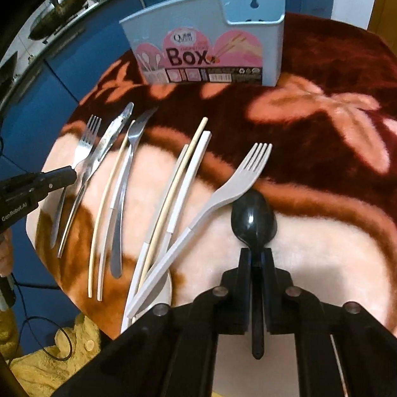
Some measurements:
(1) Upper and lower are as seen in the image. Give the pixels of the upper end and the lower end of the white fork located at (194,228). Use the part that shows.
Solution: (272,145) and (124,314)
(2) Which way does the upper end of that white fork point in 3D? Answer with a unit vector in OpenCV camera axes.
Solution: (0.68, -0.73, 0.04)
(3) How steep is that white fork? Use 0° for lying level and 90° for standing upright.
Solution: 1°
